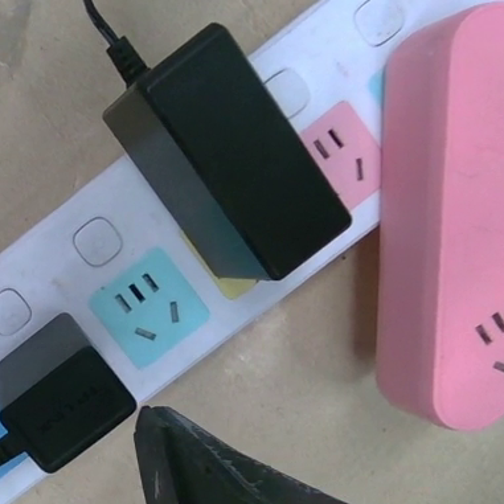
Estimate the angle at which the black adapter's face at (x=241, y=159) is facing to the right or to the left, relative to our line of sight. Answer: right by 20 deg
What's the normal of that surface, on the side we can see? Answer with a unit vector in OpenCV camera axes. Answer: x=0.37, y=0.03, z=-0.93
